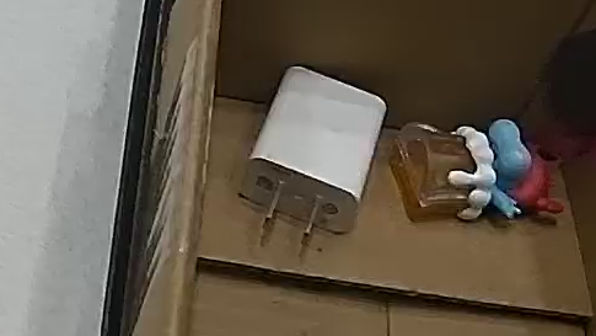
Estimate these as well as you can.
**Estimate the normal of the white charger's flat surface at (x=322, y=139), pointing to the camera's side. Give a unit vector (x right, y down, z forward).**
x=0.26, y=-0.61, z=-0.75

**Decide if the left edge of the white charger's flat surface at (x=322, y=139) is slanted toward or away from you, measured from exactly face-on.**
toward

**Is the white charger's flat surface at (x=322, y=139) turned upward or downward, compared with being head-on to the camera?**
up

